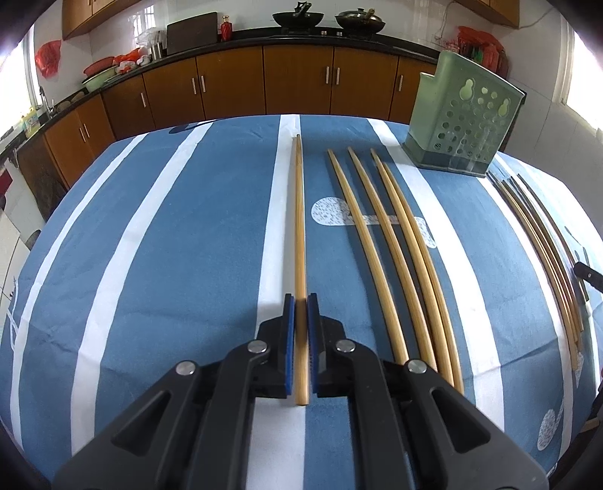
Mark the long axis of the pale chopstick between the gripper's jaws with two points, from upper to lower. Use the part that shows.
(298, 134) and (302, 405)
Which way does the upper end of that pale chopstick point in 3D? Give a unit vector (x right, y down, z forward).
x=-0.02, y=-0.76, z=0.65
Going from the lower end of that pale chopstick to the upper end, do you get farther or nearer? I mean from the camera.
Farther.
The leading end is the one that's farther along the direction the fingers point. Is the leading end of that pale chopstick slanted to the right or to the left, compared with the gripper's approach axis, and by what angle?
To the left by 1°.
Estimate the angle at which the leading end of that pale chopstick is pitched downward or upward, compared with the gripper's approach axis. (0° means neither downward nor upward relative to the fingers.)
Upward by 35°.
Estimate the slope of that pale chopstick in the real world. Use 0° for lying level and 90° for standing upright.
2°.
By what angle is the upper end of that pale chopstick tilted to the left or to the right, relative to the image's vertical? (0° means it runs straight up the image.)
To the left by 1°.
